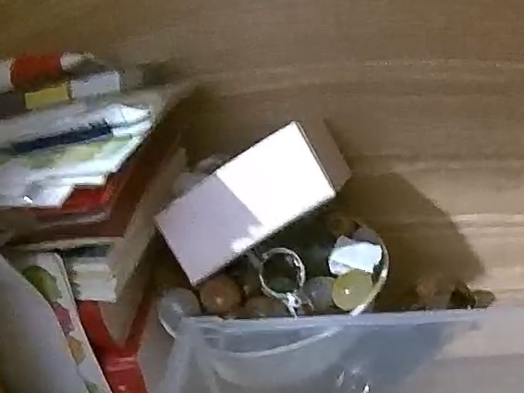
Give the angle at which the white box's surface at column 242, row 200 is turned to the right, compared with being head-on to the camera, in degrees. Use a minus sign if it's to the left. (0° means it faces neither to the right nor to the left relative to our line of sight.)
-15

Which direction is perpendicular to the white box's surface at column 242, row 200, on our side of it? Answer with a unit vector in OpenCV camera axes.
[-0.22, 0.19, -0.96]

